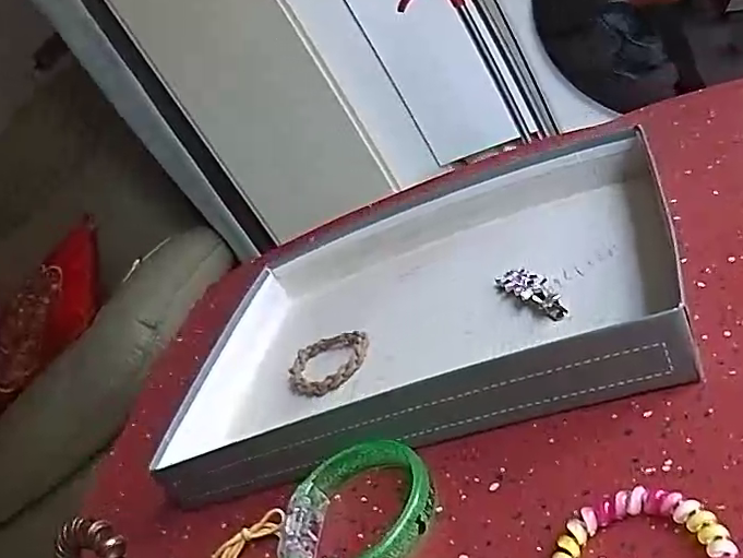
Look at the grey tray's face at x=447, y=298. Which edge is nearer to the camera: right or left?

Right.

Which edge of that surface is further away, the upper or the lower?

Upper.

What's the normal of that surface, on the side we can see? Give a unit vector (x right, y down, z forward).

x=-0.51, y=-0.78, z=-0.37

